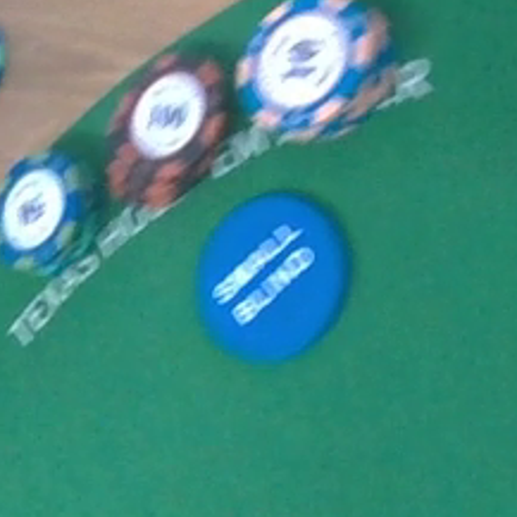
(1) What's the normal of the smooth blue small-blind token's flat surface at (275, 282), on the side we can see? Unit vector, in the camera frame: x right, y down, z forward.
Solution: (-0.49, -0.17, -0.86)
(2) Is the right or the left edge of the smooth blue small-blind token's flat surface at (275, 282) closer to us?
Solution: Right.
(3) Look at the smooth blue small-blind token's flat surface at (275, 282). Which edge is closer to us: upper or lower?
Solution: Lower.
